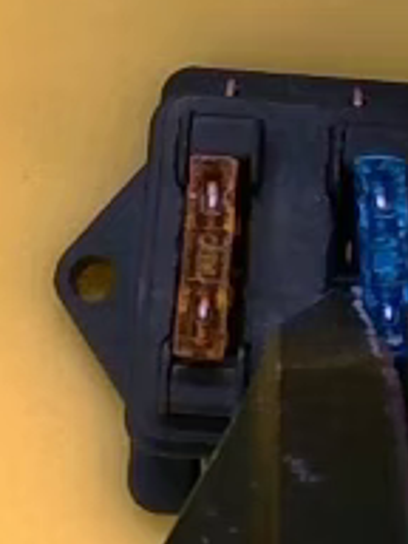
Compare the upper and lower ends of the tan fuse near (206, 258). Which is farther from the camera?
The upper end

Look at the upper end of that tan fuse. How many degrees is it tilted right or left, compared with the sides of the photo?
Right by 4°

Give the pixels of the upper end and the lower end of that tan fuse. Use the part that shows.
(214, 156) and (199, 361)

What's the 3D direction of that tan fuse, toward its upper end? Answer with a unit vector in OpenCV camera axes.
x=0.07, y=-0.99, z=0.13

